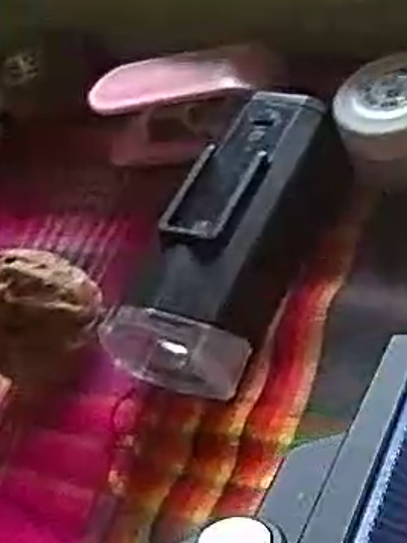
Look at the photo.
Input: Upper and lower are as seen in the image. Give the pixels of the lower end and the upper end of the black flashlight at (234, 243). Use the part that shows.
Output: (158, 391) and (316, 97)
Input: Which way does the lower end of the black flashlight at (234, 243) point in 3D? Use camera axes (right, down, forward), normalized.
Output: (-0.44, 0.78, -0.45)
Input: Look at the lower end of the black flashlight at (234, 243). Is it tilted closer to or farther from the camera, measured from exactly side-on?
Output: closer to the camera
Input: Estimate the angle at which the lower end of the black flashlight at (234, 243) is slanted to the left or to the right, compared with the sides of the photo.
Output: to the left by 28 degrees
